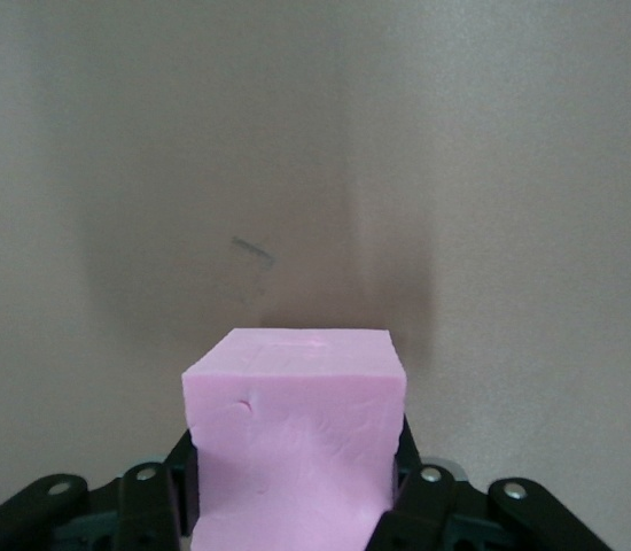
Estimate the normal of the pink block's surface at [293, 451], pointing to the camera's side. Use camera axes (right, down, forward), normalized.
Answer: [-0.08, 0.16, -0.98]
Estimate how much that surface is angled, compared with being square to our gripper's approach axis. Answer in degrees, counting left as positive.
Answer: 3
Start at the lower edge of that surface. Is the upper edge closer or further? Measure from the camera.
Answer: closer
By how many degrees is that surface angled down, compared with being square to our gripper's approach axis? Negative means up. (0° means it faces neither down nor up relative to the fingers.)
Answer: 5
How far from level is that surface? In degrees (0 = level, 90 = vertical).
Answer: 6 deg
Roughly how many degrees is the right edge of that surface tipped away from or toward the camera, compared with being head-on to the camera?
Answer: toward the camera by 8 deg
